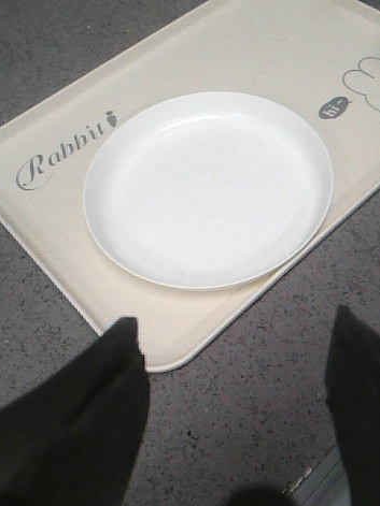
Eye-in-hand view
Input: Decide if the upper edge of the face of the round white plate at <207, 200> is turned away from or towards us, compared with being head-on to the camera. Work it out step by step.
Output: Normal (right, down, forward): x=-0.15, y=-0.50, z=-0.85
Result: Away from us.
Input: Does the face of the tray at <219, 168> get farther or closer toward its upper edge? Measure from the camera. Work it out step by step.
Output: Normal (right, down, forward): x=-0.16, y=-0.53, z=-0.83
Result: Farther.
